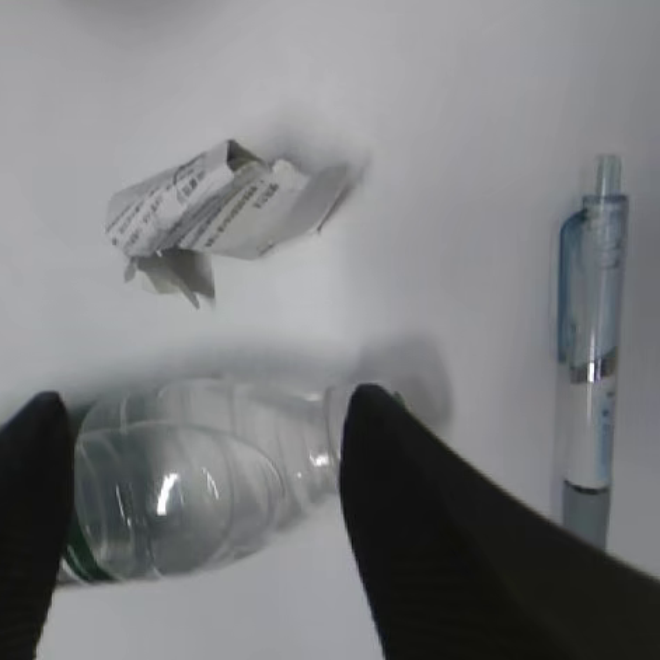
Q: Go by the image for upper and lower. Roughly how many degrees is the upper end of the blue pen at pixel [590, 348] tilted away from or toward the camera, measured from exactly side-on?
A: toward by 14°
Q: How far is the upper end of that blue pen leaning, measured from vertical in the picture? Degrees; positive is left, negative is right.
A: -3
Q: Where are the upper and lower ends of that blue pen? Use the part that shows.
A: [600, 156] and [581, 543]
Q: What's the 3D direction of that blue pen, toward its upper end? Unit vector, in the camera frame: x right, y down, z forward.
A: [-0.01, -0.98, -0.22]
